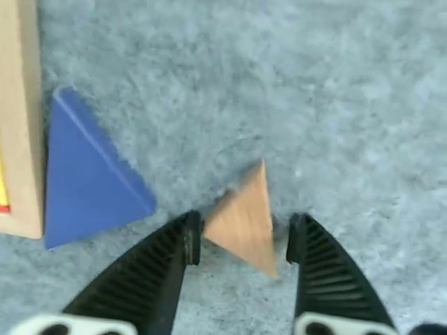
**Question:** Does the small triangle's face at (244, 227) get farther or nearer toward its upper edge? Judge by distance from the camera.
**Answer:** Nearer.

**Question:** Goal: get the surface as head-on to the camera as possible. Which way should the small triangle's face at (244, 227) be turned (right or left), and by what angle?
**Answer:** Turn it 1° right.

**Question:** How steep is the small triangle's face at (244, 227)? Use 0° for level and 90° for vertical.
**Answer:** 4°.

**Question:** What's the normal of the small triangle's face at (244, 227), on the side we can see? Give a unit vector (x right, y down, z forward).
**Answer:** (-0.07, 0.52, -0.85)

